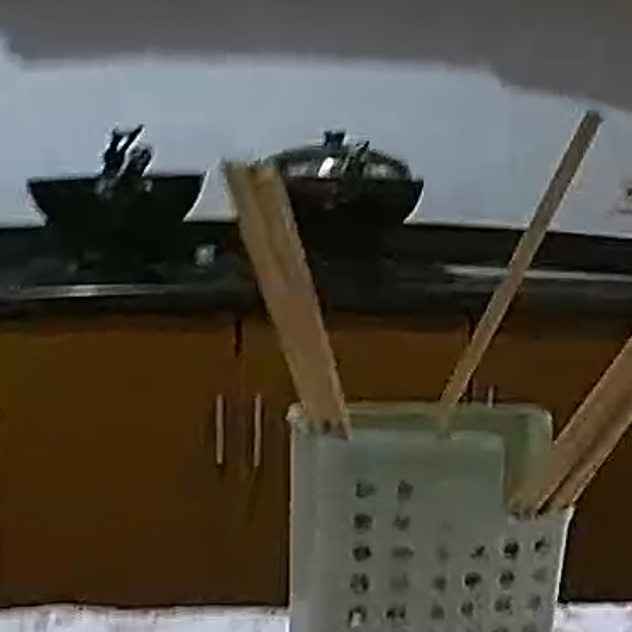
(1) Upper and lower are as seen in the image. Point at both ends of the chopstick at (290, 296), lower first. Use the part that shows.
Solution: (333, 436) and (243, 157)
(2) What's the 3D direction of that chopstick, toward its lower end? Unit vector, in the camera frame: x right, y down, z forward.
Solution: x=0.27, y=0.89, z=0.37
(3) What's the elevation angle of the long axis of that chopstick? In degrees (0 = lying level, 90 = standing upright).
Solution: 66 degrees
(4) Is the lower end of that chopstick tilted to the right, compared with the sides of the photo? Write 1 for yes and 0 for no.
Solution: 1
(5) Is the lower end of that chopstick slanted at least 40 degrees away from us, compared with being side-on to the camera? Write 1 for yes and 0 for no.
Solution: 0
